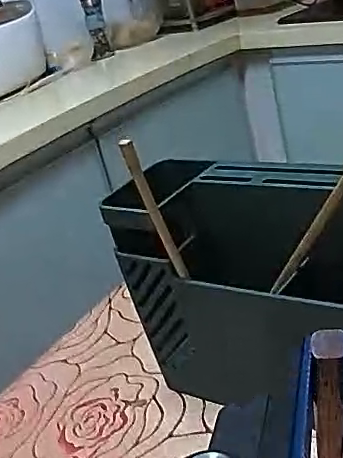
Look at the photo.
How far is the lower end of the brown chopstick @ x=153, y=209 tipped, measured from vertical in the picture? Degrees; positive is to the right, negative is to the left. 24
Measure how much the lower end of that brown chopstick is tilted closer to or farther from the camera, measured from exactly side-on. Farther from the camera by 27°.
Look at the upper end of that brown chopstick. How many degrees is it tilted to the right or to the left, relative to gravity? To the left by 7°.
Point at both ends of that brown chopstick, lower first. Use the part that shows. x=185, y=279 and x=122, y=139
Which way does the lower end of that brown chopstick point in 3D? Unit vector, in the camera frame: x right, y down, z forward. x=0.36, y=0.79, z=0.49
